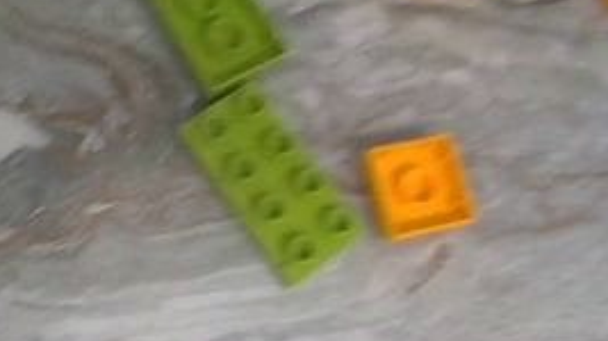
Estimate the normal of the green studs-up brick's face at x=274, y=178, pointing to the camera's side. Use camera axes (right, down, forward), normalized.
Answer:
(0.30, -0.27, -0.92)
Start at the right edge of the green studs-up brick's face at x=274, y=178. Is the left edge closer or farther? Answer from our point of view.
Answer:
closer
